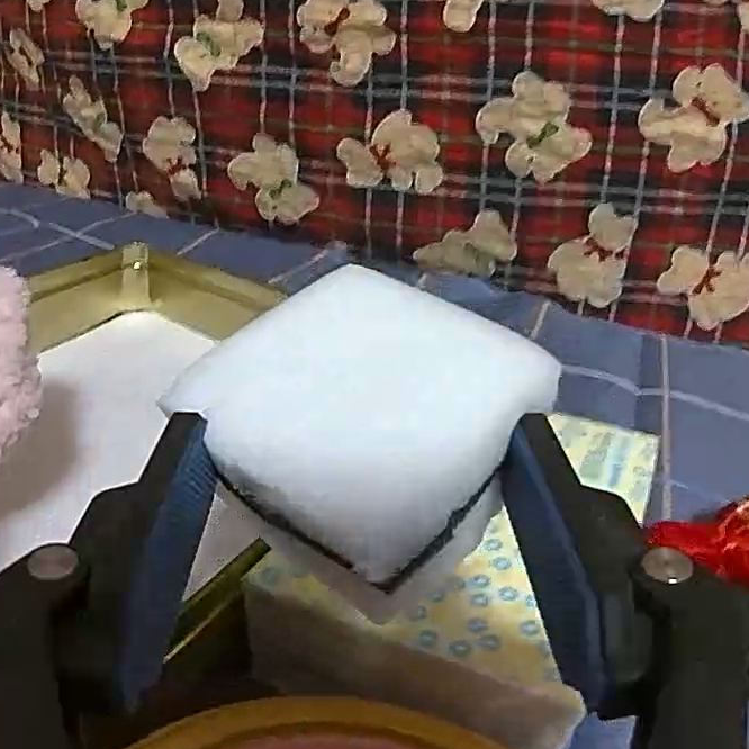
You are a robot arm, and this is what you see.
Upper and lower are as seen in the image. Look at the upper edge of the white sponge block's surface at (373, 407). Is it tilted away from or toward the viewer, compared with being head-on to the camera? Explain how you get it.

Normal (right, down, forward): [-0.13, -0.65, -0.75]
Result: Away.

